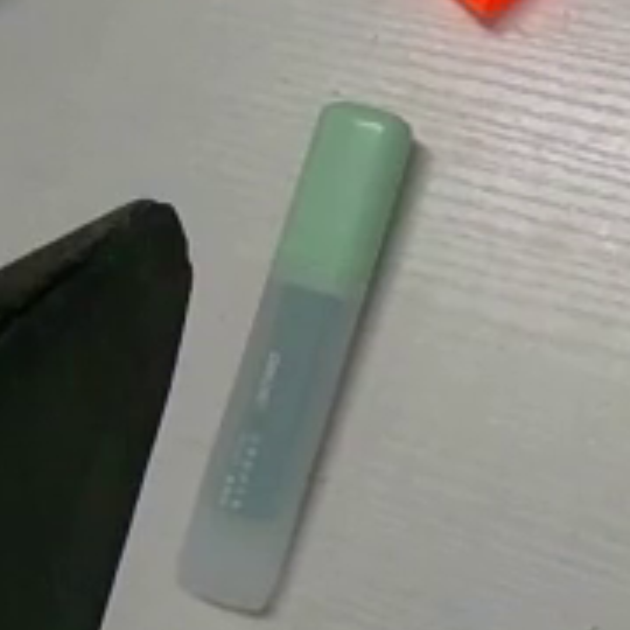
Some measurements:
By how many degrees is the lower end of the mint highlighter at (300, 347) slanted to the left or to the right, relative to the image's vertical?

Left by 19 degrees

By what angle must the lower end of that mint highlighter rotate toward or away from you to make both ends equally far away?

Turn it toward me by 4 degrees

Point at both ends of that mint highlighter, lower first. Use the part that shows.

(214, 603) and (380, 110)

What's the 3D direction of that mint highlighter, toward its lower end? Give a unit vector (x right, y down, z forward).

(-0.31, 0.95, 0.05)

